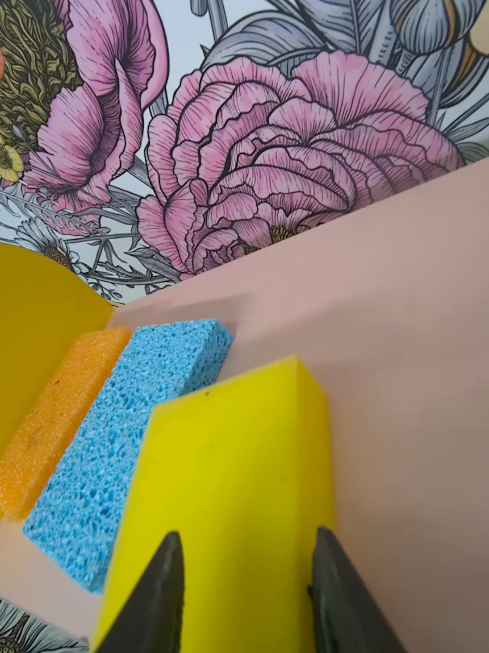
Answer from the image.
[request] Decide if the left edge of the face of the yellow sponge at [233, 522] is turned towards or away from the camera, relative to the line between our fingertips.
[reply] away from the camera
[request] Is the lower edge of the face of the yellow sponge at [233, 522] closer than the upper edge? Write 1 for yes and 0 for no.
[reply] 1
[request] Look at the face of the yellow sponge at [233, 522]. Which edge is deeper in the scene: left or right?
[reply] the left edge
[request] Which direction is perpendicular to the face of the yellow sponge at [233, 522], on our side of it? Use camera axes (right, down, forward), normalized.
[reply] (-0.55, -0.59, -0.59)
